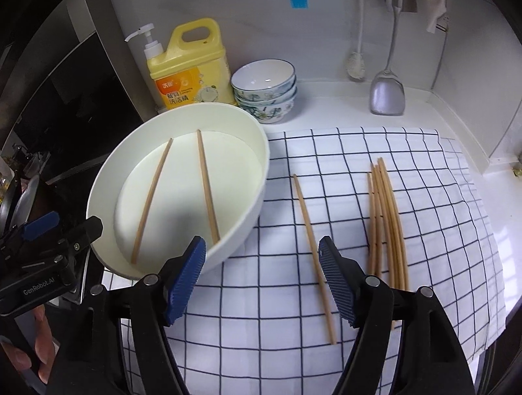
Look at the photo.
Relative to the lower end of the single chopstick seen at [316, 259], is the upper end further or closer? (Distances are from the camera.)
Further.
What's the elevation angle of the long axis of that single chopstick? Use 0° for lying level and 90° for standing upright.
1 degree.
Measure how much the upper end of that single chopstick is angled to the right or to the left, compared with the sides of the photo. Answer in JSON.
{"direction": "left", "degrees": 13}
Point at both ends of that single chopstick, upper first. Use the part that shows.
[294, 174] and [333, 344]
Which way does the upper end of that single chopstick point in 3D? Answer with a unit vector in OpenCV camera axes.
(-0.13, -0.84, 0.52)
